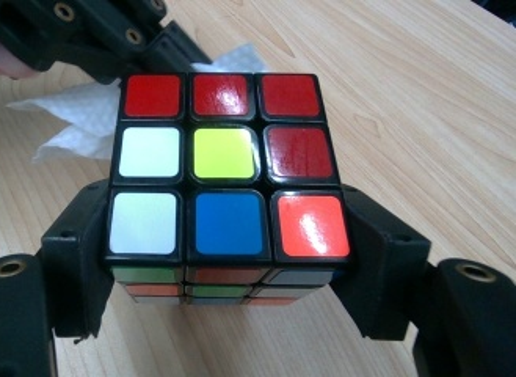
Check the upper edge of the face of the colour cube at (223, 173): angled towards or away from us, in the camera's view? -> away from us
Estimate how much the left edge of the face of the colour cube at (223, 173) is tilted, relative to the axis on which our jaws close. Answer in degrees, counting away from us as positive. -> 1
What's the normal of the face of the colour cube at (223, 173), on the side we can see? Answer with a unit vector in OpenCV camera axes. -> x=0.18, y=-0.44, z=-0.88
